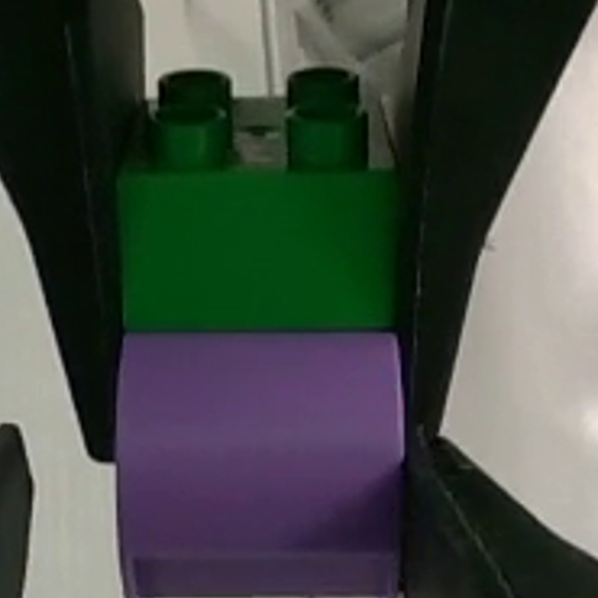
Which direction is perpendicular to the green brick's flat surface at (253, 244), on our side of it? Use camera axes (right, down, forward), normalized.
(0.00, 0.38, -0.93)
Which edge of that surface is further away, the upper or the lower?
The lower edge.
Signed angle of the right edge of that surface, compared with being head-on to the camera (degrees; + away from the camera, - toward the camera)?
-2
